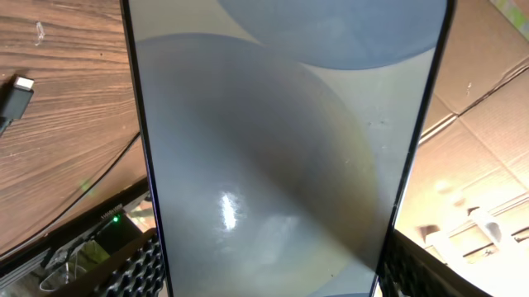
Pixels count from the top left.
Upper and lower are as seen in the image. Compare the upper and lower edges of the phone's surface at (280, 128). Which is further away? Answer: lower
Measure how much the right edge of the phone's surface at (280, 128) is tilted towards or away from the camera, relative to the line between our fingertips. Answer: 2° towards
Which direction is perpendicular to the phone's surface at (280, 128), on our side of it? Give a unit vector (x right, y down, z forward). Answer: [-0.04, 0.39, -0.92]
